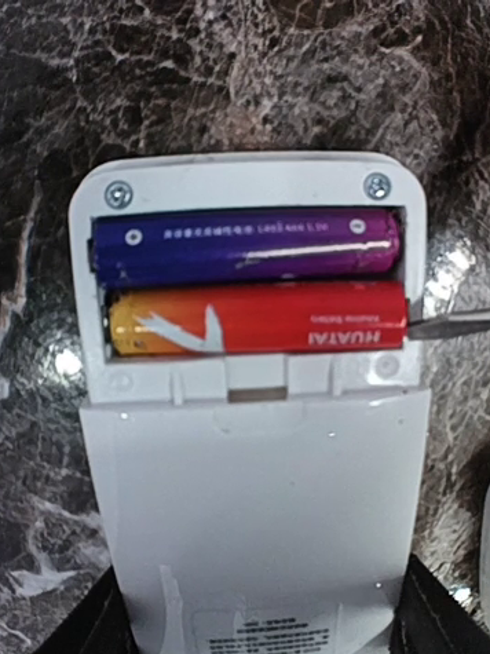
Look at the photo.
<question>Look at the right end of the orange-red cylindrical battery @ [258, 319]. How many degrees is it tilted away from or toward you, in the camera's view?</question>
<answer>Away by 2 degrees.</answer>
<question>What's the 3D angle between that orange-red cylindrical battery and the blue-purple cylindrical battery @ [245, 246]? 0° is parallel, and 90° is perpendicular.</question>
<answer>4 degrees.</answer>
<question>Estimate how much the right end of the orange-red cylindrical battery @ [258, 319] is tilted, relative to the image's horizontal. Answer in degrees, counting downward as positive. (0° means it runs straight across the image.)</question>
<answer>-2</answer>
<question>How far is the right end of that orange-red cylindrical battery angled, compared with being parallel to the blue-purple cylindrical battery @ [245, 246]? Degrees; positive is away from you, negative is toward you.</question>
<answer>-3</answer>
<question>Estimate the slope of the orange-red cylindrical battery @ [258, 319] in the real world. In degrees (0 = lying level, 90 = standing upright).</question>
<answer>2 degrees.</answer>
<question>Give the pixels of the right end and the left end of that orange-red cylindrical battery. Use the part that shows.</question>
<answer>[407, 314] and [109, 325]</answer>
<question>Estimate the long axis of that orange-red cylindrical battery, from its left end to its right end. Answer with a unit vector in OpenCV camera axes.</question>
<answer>[1.00, -0.04, 0.00]</answer>
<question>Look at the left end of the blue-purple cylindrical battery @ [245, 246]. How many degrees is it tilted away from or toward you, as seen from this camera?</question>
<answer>Toward by 4 degrees.</answer>
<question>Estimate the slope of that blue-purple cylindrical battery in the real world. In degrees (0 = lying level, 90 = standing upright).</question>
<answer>2 degrees.</answer>
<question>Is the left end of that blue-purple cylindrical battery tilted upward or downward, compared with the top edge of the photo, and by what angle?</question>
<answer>Down by 3 degrees.</answer>
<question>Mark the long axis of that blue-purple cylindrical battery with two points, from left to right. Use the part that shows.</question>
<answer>[91, 258] and [400, 241]</answer>
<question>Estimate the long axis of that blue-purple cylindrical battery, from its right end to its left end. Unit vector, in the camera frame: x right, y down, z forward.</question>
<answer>[-1.00, 0.07, -0.05]</answer>
